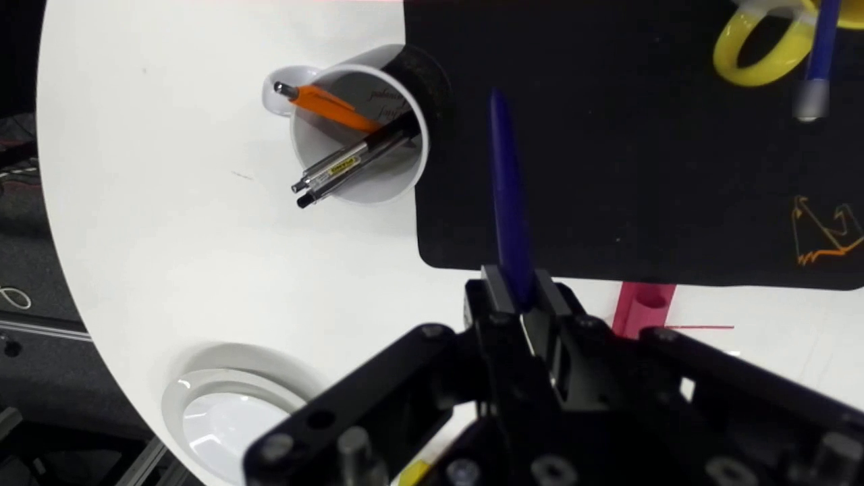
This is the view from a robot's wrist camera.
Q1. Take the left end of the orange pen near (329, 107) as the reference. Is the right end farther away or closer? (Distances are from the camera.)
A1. farther away

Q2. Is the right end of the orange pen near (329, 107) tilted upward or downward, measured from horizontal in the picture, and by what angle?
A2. down by 24 deg

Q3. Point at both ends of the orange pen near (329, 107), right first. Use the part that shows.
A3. (380, 130) and (274, 83)

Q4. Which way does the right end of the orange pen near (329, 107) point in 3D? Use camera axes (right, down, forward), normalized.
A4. [0.52, 0.07, 0.85]

